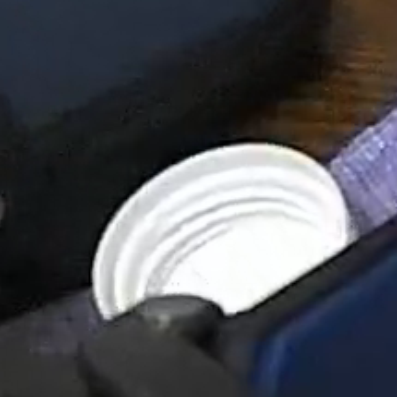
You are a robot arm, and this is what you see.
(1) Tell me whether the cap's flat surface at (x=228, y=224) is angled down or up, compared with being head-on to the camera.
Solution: up
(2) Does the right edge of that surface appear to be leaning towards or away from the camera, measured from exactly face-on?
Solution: towards the camera
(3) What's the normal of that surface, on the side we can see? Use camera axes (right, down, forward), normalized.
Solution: [-0.43, -0.64, -0.64]
